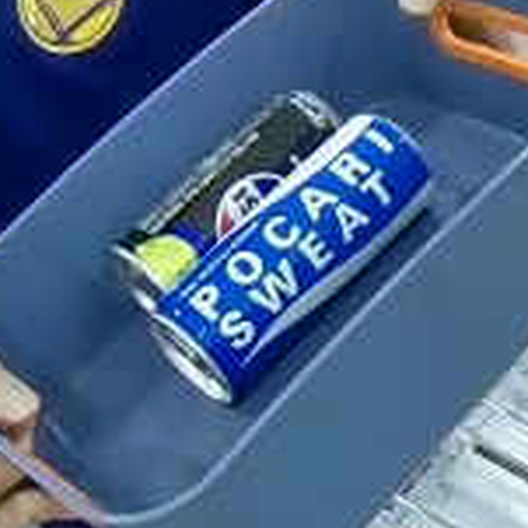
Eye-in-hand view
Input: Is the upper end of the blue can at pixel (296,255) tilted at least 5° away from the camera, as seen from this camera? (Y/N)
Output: Y
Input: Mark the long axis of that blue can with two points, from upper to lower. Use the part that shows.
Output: (410,137) and (186,376)
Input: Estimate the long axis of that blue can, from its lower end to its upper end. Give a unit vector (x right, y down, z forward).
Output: (0.66, -0.71, 0.25)
